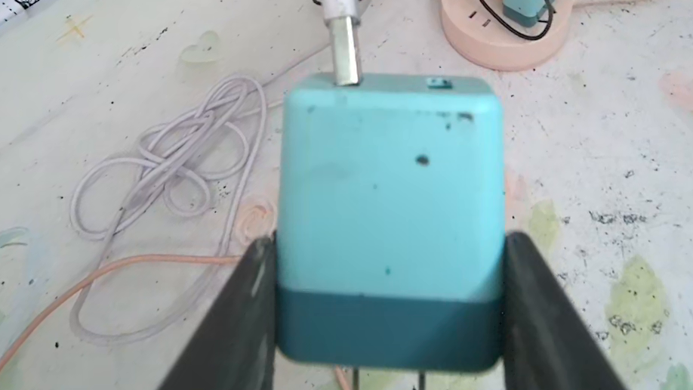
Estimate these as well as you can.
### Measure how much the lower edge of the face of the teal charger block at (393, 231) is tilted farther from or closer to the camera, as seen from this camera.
Farther from the camera by 22°.

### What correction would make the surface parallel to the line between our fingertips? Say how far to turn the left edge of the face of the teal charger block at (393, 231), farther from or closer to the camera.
Turn it closer to the camera by 5°.

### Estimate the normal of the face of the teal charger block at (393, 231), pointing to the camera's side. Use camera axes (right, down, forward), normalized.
[-0.16, 0.32, -0.93]

